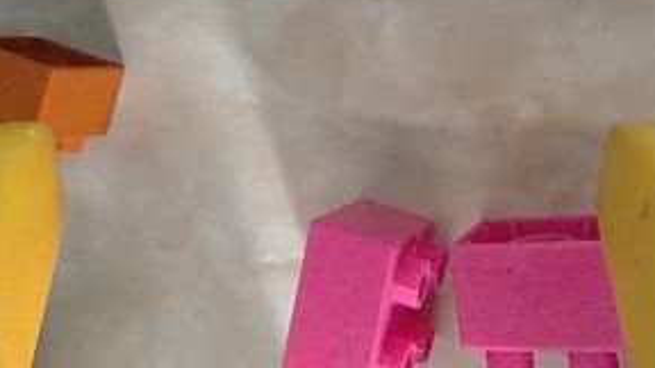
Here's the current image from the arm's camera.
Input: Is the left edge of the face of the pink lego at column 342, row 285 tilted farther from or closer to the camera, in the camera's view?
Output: farther
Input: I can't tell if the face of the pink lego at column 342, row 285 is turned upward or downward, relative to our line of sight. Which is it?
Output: down
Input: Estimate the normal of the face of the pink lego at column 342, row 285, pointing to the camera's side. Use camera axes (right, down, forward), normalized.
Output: x=-0.36, y=0.10, z=-0.93
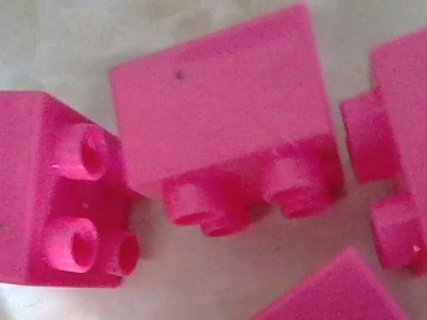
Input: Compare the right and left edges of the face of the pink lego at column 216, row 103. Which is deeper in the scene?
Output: left
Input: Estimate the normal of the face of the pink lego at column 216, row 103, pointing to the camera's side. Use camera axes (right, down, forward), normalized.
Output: x=-0.32, y=-0.28, z=-0.91
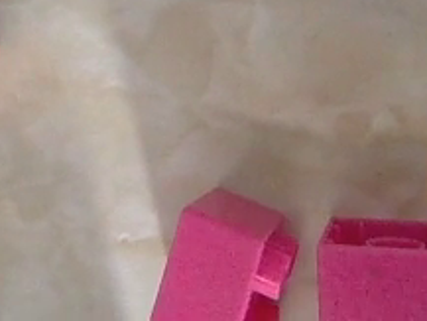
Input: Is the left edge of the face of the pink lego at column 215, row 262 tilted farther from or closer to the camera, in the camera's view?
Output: farther
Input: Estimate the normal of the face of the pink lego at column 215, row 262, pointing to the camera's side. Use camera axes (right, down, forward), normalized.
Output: x=-0.22, y=0.08, z=-0.97
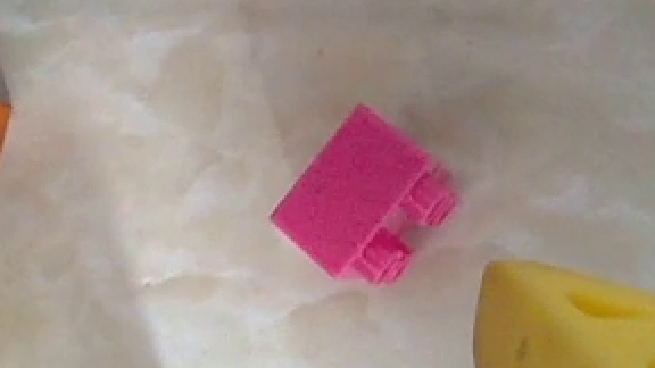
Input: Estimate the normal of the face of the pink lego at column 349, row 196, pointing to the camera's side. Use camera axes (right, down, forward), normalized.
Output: x=-0.25, y=-0.13, z=-0.96
